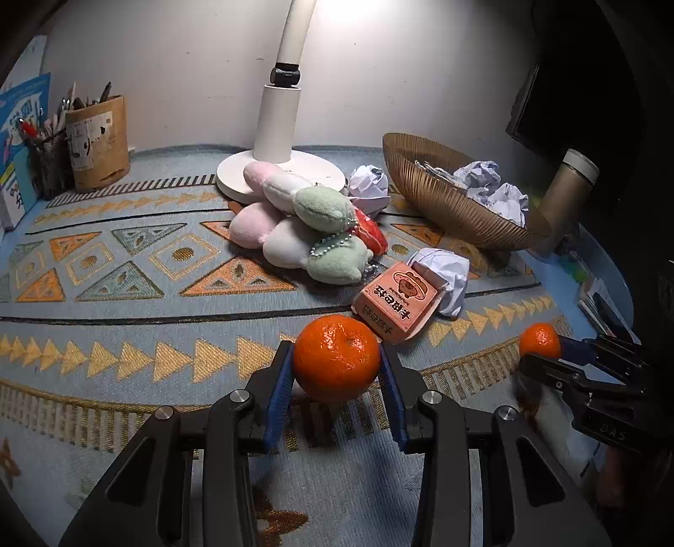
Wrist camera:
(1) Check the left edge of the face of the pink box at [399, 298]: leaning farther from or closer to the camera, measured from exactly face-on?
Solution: closer
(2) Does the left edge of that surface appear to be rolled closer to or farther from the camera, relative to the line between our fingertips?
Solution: closer
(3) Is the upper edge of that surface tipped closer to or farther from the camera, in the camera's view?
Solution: farther
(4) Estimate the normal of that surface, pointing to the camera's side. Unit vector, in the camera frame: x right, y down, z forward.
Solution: x=0.30, y=-0.63, z=-0.71
